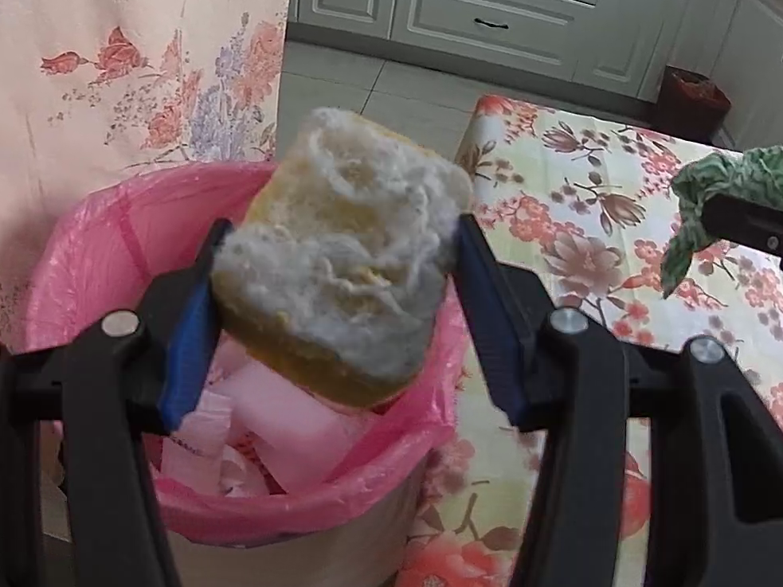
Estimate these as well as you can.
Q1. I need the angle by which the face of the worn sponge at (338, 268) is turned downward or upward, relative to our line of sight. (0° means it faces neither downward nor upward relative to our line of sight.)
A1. 16 deg upward

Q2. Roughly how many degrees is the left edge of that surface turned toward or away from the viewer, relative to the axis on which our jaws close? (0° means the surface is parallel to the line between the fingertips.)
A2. 6 deg toward the viewer

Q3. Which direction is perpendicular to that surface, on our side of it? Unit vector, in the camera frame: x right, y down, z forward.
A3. (0.21, -0.23, -0.95)

